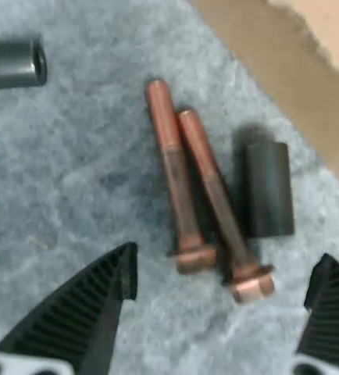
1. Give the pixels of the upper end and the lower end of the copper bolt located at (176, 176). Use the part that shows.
(155, 80) and (197, 271)
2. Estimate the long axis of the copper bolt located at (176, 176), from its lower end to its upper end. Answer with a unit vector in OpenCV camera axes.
x=-0.21, y=-0.97, z=0.15
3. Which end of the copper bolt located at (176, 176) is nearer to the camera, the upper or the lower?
Lower.
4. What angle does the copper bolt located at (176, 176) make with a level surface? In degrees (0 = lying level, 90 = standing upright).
2 degrees.
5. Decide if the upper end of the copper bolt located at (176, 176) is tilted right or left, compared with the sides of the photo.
Left.
